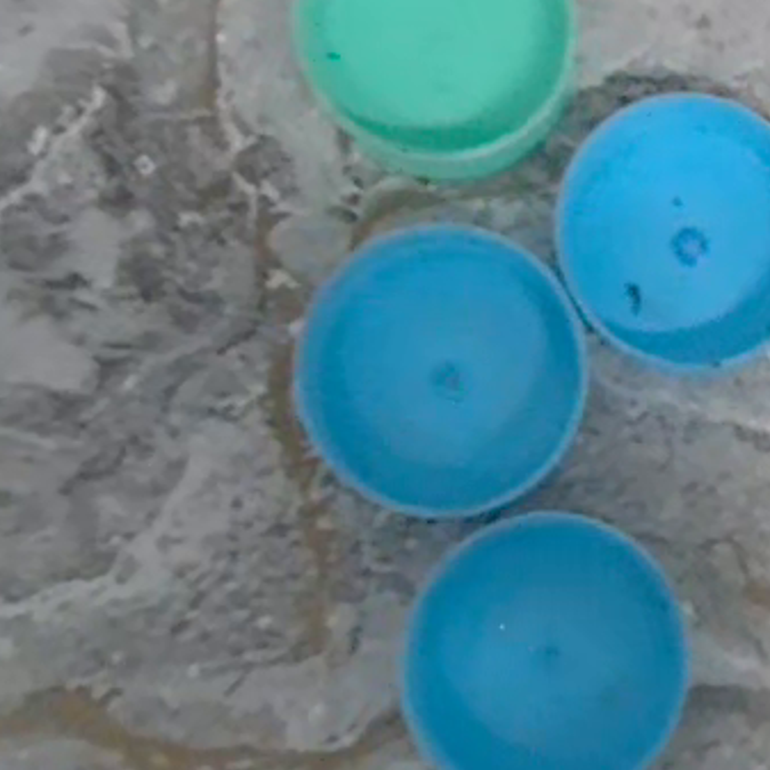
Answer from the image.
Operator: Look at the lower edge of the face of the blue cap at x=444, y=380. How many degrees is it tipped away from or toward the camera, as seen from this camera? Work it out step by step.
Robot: Normal (right, down, forward): x=-0.12, y=-0.15, z=-0.98
Result: 9° toward.
